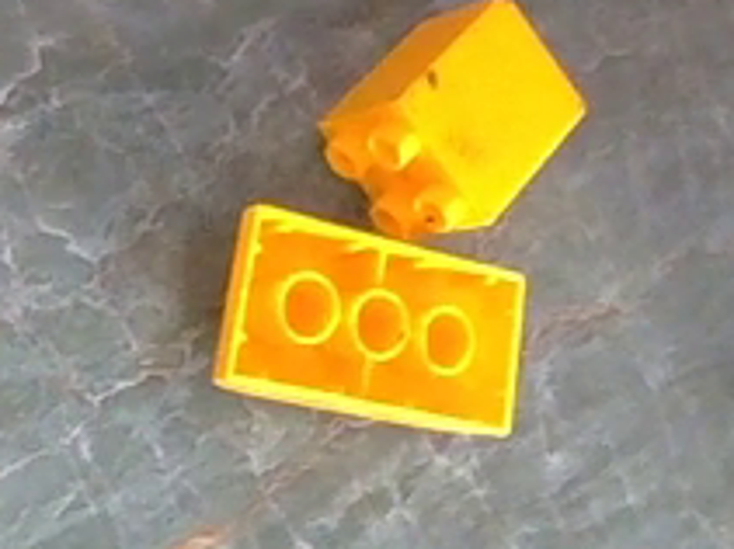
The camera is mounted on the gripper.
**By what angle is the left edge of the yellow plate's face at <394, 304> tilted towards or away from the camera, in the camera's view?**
towards by 31°

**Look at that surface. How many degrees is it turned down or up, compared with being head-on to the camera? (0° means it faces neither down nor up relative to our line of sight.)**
up by 5°

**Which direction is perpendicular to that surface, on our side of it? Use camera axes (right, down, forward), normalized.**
(0.50, -0.10, -0.86)

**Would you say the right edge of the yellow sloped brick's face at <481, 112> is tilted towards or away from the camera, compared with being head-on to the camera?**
away

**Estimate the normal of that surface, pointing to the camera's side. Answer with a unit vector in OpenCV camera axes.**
(0.52, -0.07, -0.85)

